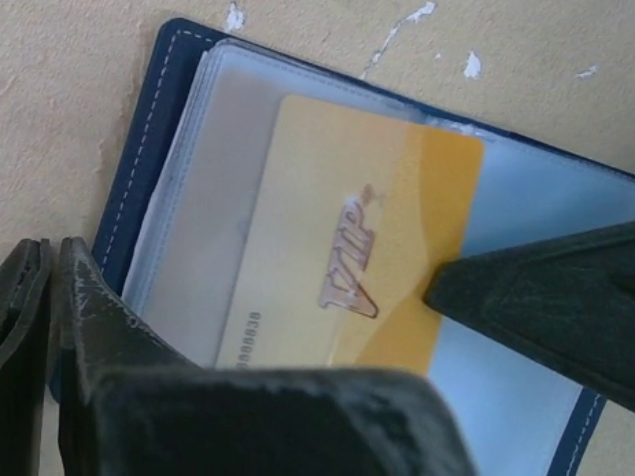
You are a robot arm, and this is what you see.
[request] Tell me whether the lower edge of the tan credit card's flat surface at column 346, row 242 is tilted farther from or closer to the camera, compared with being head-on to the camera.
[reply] farther
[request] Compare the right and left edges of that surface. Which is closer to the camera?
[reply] left
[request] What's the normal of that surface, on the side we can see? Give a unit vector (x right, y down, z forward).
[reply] [0.38, 0.18, -0.91]
